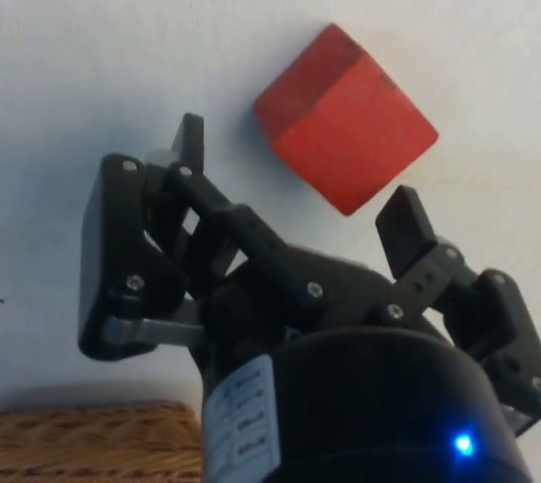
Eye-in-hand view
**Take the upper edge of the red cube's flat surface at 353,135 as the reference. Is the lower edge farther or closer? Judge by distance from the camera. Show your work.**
Normal (right, down, forward): (0.15, 0.48, -0.86)
Result: farther

